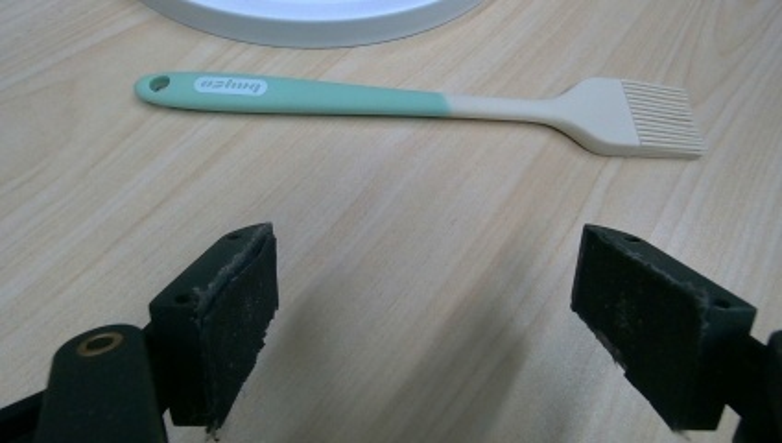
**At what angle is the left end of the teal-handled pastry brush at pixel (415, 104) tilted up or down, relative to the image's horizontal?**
Up by 4°

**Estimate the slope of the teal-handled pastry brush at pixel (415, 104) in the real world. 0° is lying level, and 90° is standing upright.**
0°

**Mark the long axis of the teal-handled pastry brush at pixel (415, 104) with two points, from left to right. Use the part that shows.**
(135, 87) and (711, 124)

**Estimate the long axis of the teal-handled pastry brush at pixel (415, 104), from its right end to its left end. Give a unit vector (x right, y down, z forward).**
[-1.00, -0.04, -0.06]

